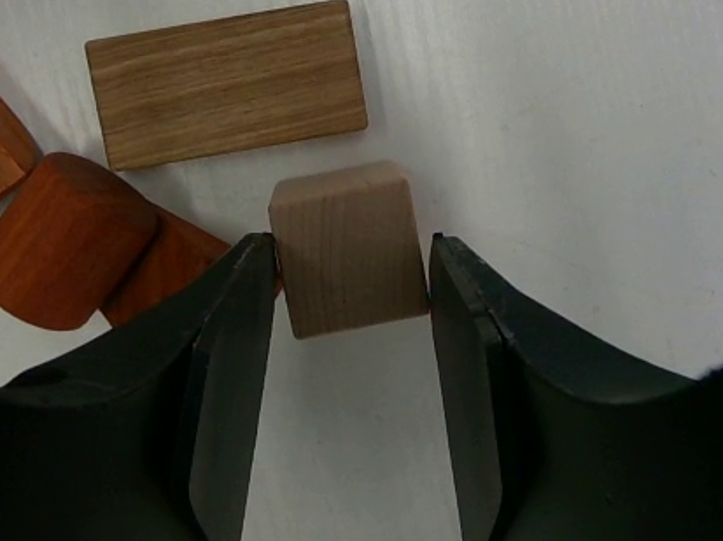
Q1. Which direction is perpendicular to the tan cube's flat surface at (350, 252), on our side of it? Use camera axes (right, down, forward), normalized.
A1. x=0.10, y=0.27, z=-0.96

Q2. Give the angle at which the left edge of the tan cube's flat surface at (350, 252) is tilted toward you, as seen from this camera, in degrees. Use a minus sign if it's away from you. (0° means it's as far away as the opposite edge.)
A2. 5

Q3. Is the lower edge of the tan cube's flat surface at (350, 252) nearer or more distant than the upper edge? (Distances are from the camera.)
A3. More distant

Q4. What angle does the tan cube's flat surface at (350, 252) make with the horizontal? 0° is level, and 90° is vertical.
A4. 2°

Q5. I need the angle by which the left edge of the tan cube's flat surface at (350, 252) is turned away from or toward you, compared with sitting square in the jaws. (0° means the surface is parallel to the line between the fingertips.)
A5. 6° toward me

